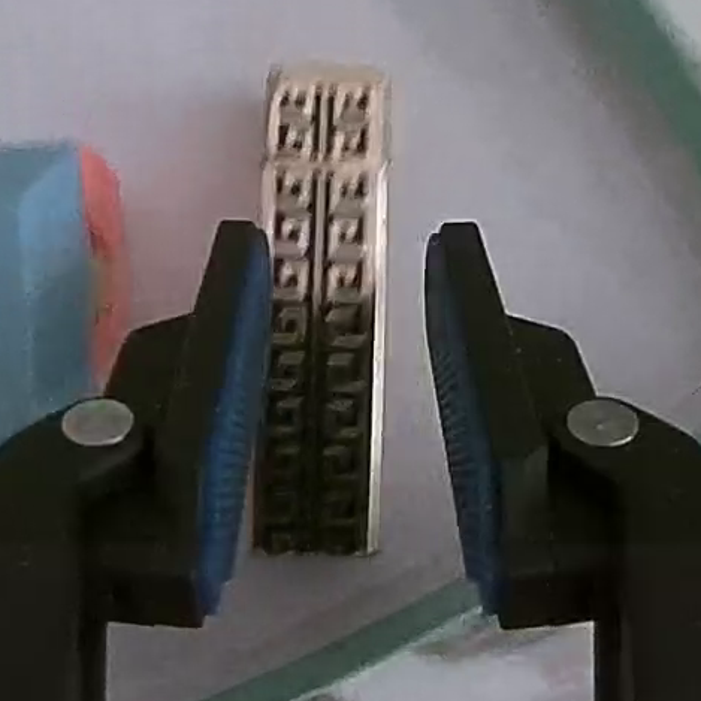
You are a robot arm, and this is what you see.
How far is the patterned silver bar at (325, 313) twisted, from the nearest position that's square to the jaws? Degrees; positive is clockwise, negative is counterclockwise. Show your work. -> Ends: upper (331, 66); lower (319, 557)
Axis, lower to upper (right, down, forward): x=0.02, y=-1.00, z=-0.01
Fingers: x=-0.02, y=-0.59, z=0.81
Result: 2
